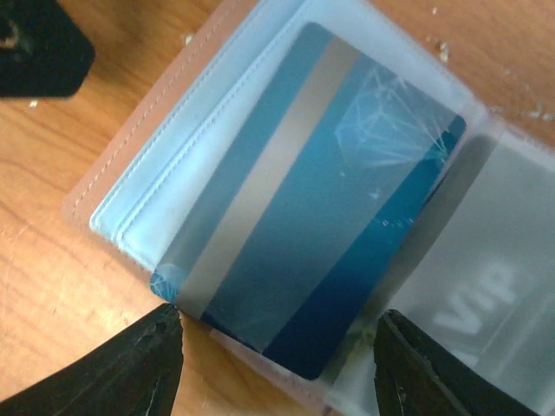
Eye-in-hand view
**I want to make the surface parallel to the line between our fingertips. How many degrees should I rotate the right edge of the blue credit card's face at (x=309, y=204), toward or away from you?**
Turn it toward me by 3°

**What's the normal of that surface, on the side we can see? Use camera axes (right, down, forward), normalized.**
x=0.03, y=0.00, z=-1.00

